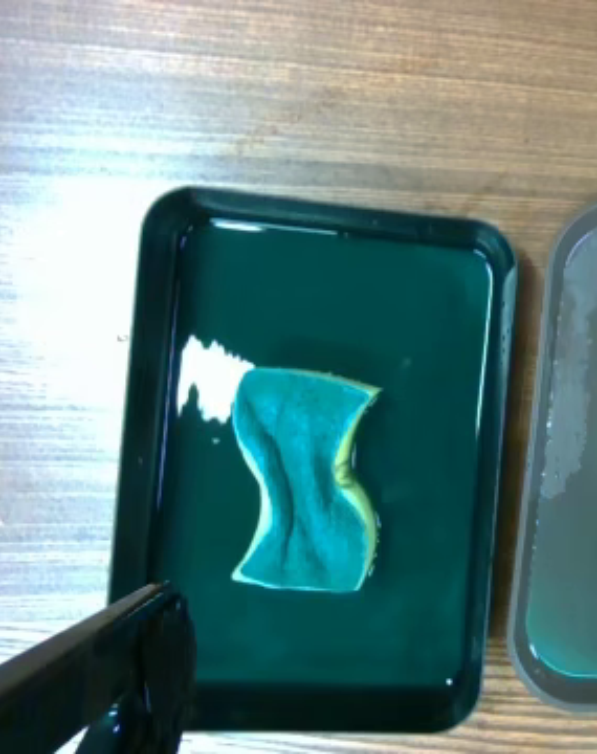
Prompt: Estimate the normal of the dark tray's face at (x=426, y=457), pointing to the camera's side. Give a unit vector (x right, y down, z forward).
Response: x=-0.16, y=0.00, z=-0.99

